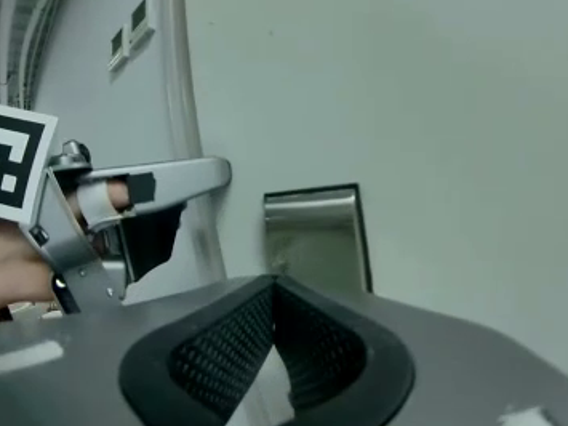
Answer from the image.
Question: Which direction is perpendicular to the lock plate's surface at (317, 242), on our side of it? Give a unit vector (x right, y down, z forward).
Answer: x=-0.44, y=0.21, z=-0.87

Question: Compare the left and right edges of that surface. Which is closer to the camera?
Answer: the right edge

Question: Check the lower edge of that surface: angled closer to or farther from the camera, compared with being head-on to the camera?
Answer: farther from the camera

